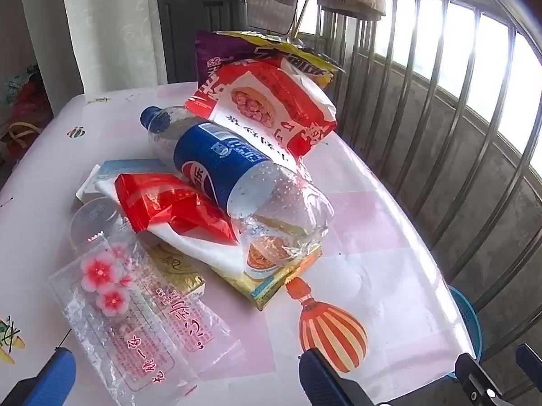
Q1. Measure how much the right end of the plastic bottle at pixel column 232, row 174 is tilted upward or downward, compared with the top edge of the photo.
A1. Down by 39 degrees.

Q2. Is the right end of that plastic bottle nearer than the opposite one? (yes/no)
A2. Yes.

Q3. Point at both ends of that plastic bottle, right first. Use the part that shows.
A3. column 314, row 248 and column 144, row 110

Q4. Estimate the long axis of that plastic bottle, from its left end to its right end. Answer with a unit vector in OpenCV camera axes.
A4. [0.70, 0.61, -0.37]

